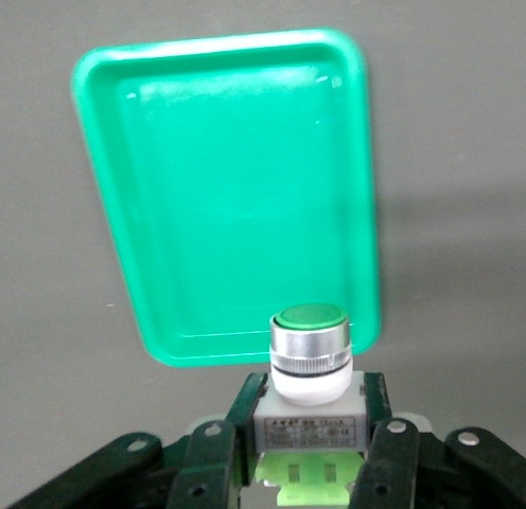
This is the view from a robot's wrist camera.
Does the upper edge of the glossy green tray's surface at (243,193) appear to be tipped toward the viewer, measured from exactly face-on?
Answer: Yes
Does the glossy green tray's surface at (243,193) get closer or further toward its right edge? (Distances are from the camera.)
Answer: Closer
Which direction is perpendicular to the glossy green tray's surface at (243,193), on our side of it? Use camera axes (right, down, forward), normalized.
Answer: (-0.17, 0.34, -0.92)
